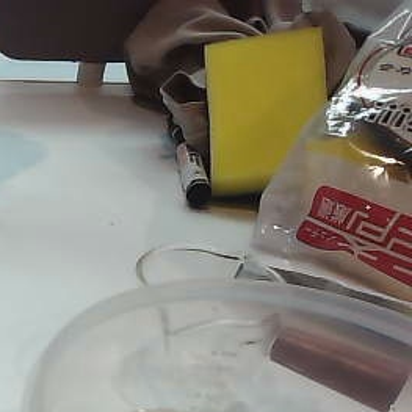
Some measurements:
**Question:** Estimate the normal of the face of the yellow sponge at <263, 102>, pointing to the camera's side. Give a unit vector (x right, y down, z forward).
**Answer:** x=-0.06, y=-0.38, z=-0.92

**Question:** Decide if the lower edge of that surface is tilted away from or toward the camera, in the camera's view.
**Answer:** Toward the camera

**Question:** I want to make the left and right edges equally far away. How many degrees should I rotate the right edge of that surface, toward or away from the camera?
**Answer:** Turn it away from the camera by 1°

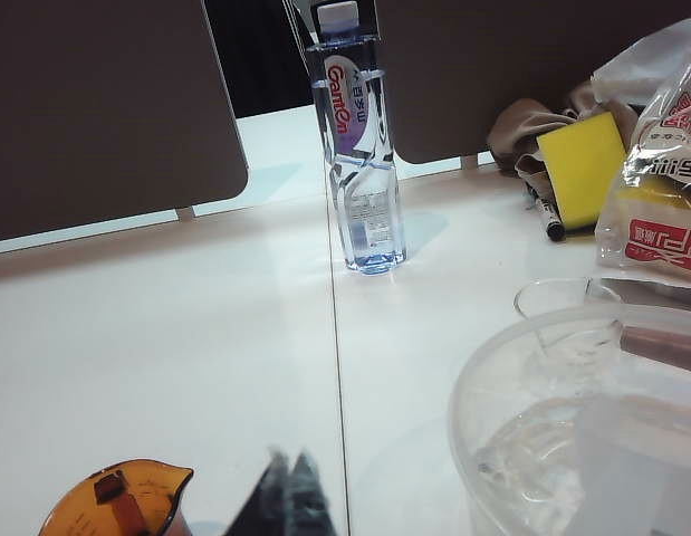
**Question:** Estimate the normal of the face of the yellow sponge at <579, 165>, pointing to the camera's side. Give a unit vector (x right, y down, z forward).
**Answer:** x=-0.54, y=-0.25, z=-0.80

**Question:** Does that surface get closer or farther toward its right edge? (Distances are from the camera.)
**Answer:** Closer

